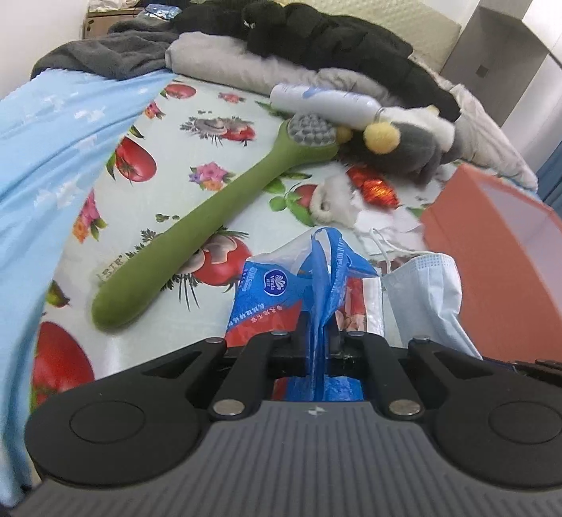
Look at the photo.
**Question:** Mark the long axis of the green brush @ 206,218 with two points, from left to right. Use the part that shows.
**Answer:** 97,327 and 330,121

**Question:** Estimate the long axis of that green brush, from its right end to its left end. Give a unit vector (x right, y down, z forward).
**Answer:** [-0.45, 0.61, -0.65]

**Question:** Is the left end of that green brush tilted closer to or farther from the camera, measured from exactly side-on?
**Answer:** Closer

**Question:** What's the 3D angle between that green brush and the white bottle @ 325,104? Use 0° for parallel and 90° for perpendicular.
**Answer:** 76 degrees

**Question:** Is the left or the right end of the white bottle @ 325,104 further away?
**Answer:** Left

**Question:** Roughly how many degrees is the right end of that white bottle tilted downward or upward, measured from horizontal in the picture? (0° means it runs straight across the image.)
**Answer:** 13 degrees down

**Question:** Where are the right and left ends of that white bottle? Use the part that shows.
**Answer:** 378,118 and 270,93

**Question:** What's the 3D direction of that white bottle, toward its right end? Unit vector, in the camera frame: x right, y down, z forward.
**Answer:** [0.76, 0.44, -0.48]

